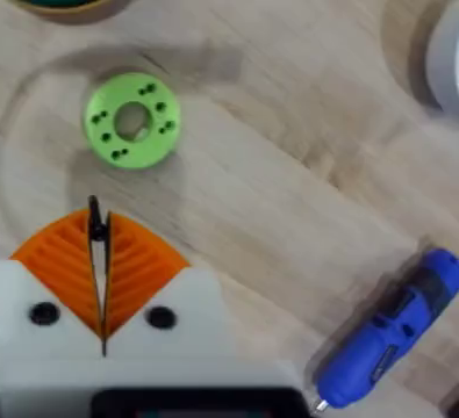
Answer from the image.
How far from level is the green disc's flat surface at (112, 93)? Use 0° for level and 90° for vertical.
0 degrees

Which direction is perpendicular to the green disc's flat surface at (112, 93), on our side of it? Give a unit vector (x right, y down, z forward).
[0.34, 0.28, -0.90]

